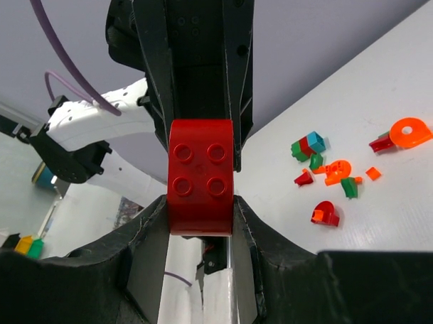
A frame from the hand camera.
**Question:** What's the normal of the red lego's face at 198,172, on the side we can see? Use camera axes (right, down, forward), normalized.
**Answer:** x=0.04, y=-0.17, z=-0.98

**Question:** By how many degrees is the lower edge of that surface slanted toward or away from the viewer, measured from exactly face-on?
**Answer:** 8 degrees toward the viewer

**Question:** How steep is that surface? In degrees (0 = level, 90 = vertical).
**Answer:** 59 degrees

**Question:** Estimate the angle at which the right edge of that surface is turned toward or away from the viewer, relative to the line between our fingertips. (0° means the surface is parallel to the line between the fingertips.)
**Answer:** 2 degrees away from the viewer

